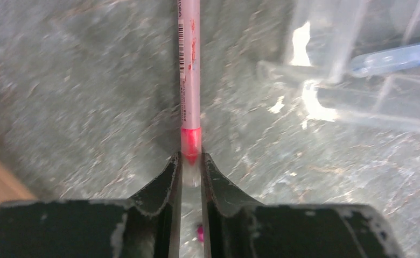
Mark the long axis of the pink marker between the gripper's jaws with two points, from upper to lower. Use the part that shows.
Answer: (x=188, y=0) and (x=192, y=185)
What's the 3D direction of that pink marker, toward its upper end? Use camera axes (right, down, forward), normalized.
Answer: [0.01, -0.93, -0.36]
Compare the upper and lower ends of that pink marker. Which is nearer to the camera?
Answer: Upper.
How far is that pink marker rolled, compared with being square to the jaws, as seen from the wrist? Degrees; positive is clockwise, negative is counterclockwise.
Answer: -1
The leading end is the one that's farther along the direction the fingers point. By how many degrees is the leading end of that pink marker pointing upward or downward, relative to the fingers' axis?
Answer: Up by 61 deg.
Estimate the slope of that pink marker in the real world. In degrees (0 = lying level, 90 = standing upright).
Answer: 0 deg.
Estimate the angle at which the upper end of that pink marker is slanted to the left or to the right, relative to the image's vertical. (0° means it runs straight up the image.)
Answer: Left by 1 deg.
